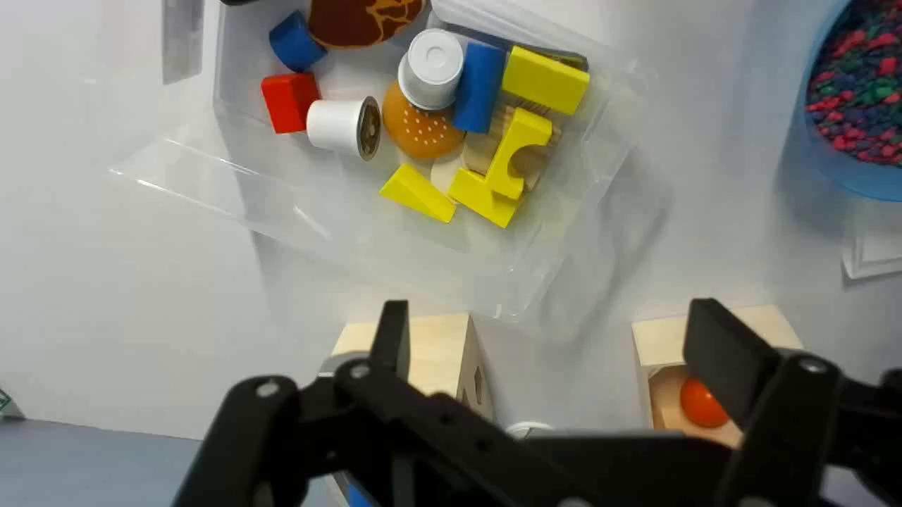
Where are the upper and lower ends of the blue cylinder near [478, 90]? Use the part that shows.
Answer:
[488, 46] and [469, 132]
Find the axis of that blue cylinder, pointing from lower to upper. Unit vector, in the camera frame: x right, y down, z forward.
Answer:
[0.21, -0.91, -0.36]
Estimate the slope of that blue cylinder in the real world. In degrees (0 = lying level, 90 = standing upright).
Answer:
13°.
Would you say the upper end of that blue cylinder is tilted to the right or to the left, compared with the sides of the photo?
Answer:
To the right.
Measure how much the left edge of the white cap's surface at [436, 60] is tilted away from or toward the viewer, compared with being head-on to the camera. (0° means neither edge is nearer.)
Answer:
Toward the viewer by 5°.
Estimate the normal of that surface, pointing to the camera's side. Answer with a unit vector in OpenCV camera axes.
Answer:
[0.11, 0.03, -0.99]
